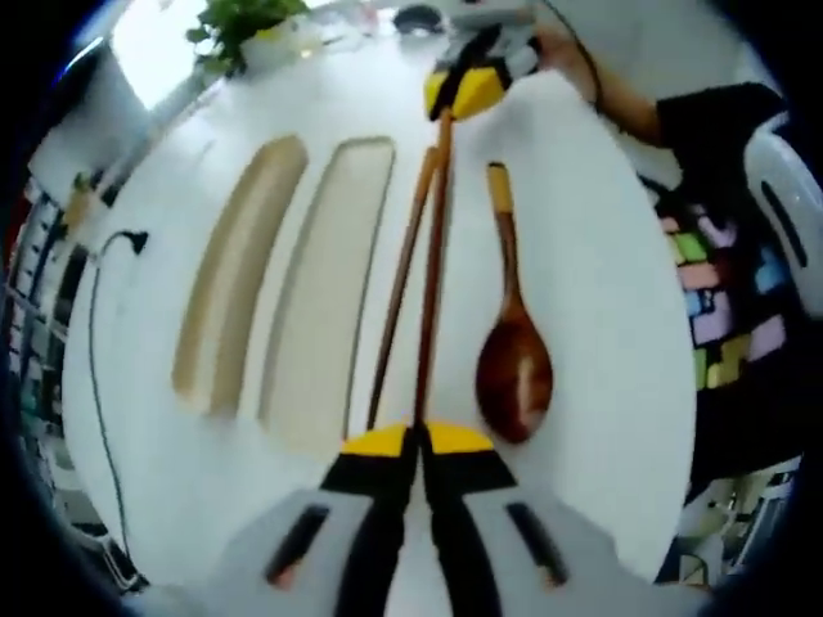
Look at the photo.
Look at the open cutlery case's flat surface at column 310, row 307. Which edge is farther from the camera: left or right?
Left

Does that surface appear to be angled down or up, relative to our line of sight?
Up

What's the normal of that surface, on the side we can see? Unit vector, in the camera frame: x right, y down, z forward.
(-0.09, -0.34, -0.94)

